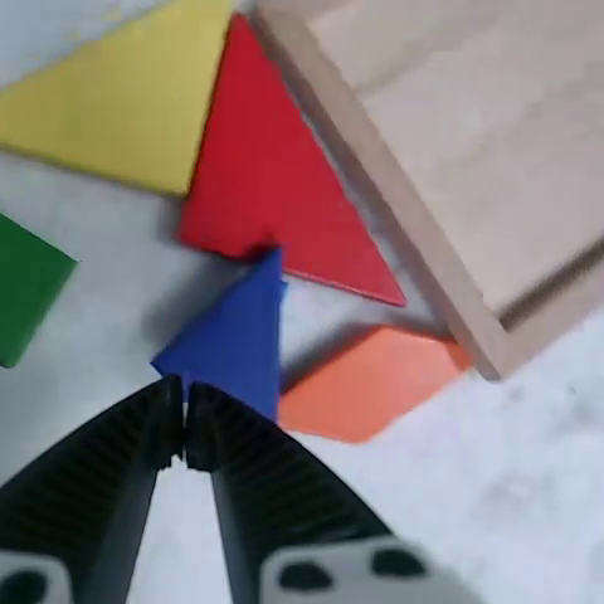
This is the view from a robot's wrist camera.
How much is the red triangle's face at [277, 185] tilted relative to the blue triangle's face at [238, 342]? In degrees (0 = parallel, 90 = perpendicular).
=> 3 deg.
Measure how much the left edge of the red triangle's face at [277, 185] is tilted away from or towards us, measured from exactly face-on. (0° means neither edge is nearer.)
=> 13 deg towards.
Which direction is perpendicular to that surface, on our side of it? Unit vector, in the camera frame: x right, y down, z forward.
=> [0.26, 0.01, -0.97]
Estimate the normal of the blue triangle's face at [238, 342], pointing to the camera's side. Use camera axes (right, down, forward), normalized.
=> [0.21, 0.01, -0.98]
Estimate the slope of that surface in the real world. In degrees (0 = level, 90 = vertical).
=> 2 deg.
